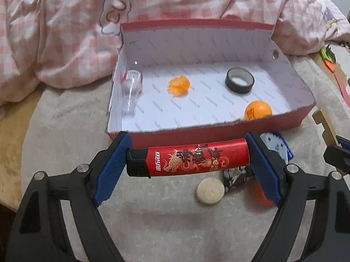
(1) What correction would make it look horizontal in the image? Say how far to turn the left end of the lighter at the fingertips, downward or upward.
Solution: turn it up by 7 degrees
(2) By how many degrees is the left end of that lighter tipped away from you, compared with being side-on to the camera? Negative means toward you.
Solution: 0
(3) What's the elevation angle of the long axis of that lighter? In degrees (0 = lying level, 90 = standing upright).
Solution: 6 degrees
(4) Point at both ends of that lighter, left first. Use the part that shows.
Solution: [126, 164] and [249, 149]
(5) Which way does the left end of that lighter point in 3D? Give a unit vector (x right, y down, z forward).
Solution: (-0.99, 0.12, 0.05)
